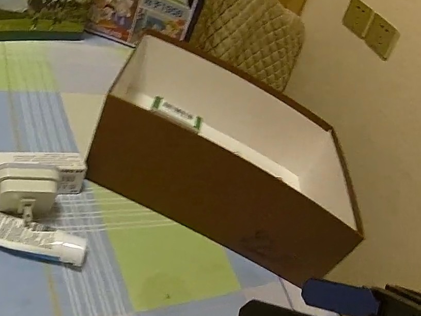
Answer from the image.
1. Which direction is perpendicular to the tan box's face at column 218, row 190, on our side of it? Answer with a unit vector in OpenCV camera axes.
[-0.09, 0.56, -0.82]
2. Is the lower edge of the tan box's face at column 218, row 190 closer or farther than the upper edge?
Farther
